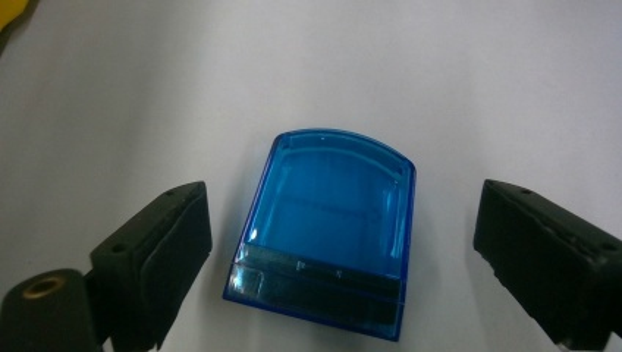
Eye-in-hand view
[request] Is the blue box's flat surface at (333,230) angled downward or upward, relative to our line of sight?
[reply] Up.
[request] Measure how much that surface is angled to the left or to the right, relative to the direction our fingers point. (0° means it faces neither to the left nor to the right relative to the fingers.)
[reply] 5 degrees right.
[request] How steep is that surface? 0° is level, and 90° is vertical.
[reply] 4 degrees.
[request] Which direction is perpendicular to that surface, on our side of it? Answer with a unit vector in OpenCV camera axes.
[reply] x=0.06, y=-0.38, z=-0.92
